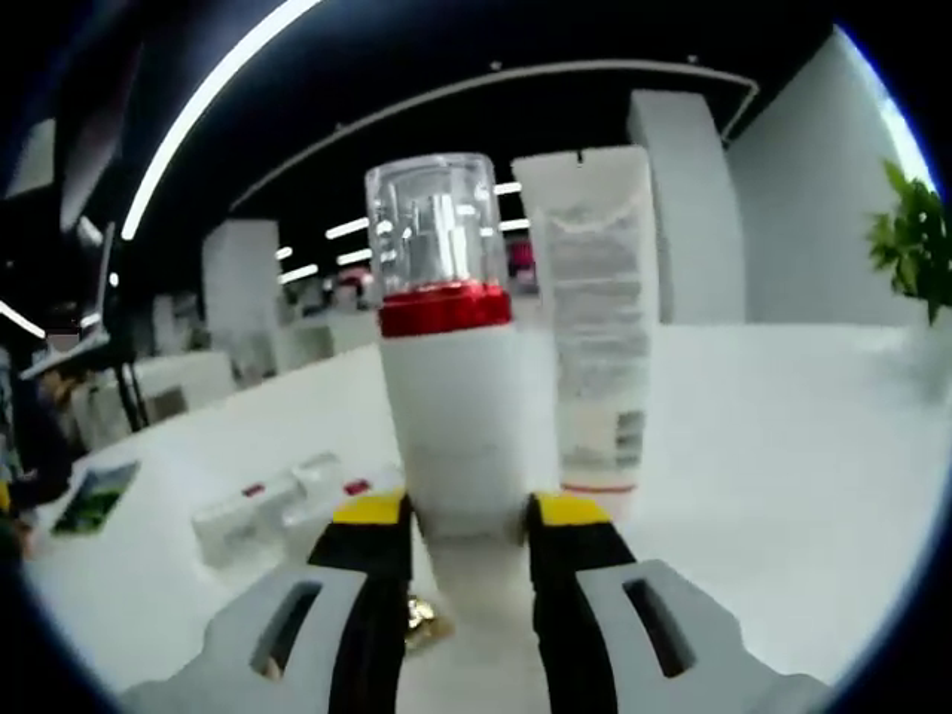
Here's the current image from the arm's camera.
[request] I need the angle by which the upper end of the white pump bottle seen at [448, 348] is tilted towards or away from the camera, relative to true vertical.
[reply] away by 3 degrees
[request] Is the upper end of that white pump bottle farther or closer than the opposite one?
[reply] closer
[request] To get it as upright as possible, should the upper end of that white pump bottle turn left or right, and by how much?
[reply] turn it right by 2 degrees
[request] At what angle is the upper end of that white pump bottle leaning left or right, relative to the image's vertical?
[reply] left by 9 degrees
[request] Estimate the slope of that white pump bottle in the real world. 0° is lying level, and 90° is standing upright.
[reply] 86 degrees
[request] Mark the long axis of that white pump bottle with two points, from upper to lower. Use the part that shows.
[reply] [421, 156] and [482, 539]
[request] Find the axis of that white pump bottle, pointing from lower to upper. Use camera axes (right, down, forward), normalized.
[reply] (-0.14, -0.98, -0.16)
